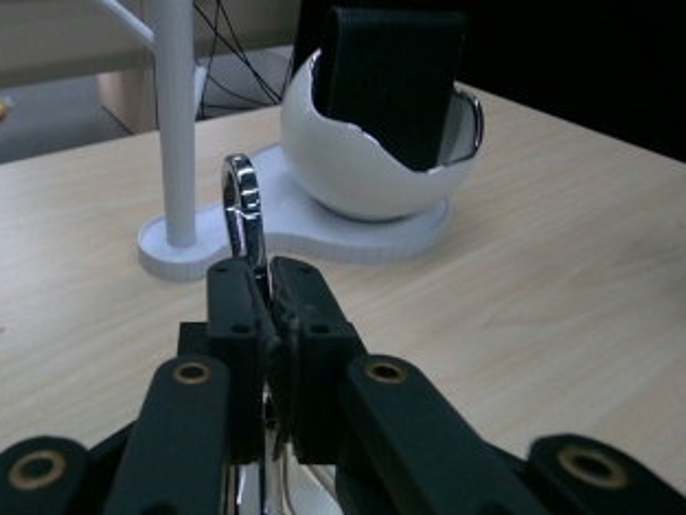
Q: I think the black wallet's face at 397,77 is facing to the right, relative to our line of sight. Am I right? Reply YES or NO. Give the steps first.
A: Normal (right, down, forward): x=0.49, y=0.38, z=-0.78
Result: YES
